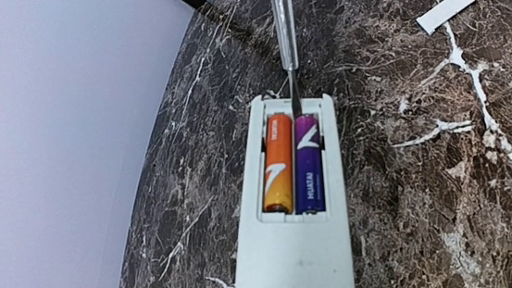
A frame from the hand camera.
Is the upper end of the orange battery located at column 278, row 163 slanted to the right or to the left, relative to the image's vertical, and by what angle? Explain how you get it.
Ends: upper column 279, row 114; lower column 278, row 213
Result: 0°
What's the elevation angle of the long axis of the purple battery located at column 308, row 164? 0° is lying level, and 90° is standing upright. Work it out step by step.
Ends: upper column 305, row 115; lower column 310, row 212
Axis, lower to upper (right, down, forward): x=0.06, y=-0.76, z=0.64
Up: x=-0.71, y=-0.36, z=-0.61
Result: 9°
